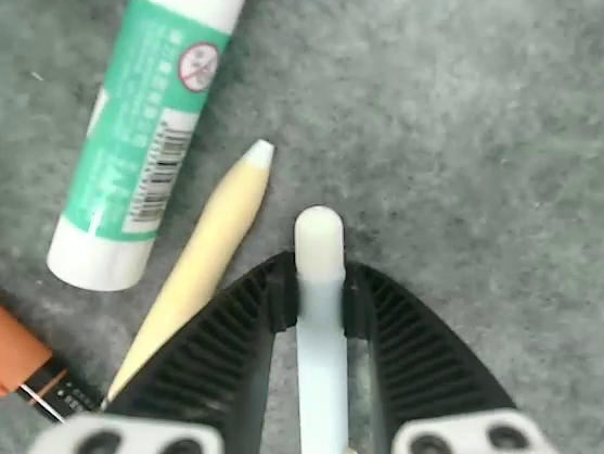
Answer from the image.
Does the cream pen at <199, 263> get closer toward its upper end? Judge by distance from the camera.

Yes

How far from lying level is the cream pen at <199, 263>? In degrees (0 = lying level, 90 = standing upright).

8 degrees

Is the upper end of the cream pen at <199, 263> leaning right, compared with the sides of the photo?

Yes

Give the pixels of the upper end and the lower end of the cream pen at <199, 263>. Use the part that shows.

<271, 144> and <114, 402>

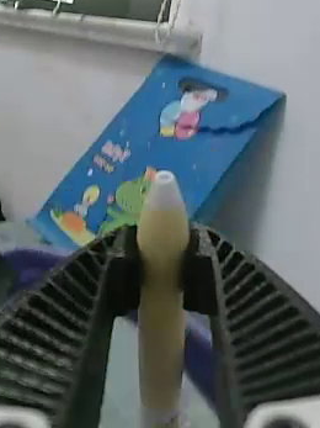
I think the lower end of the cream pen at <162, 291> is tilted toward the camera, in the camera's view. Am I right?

No

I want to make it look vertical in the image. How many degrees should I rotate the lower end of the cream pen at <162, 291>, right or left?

Turn it right by 1 degree

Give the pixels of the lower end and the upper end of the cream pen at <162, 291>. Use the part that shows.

<160, 427> and <164, 172>

